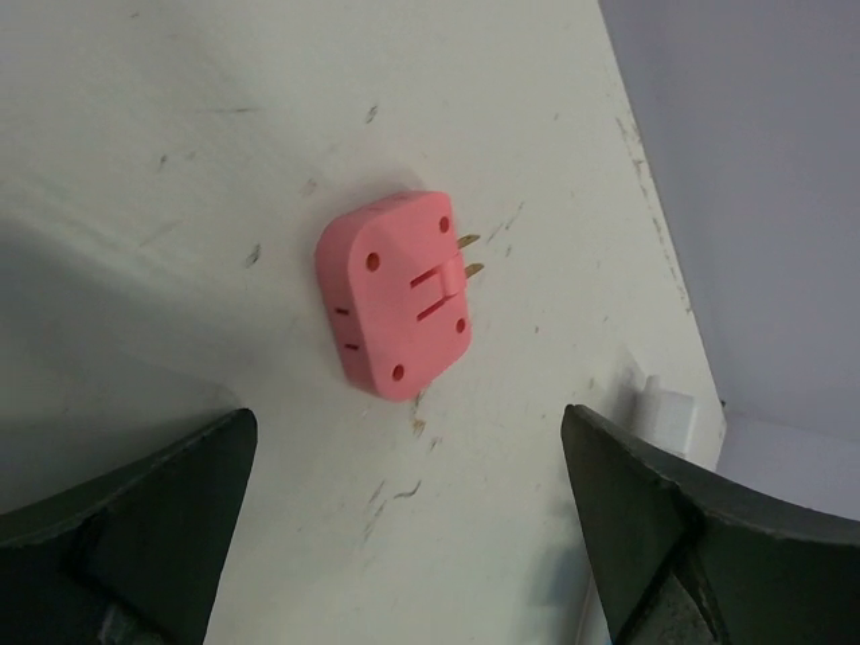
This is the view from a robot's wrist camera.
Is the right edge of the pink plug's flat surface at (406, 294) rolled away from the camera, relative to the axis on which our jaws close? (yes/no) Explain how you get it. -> Normal (right, down, forward): [0.76, 0.16, -0.63]
Line between the fingertips: [1.00, 0.00, 0.00]
Result: Yes
